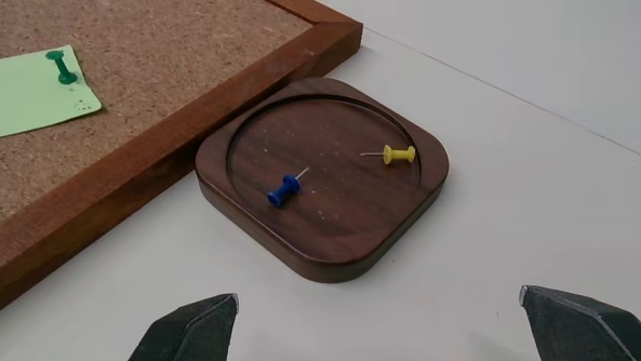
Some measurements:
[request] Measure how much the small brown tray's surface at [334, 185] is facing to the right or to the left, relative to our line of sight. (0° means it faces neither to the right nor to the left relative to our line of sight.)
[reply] to the right by 7°
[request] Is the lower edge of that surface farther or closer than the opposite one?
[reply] closer
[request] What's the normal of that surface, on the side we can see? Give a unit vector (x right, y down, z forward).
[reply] (0.06, -0.68, -0.73)
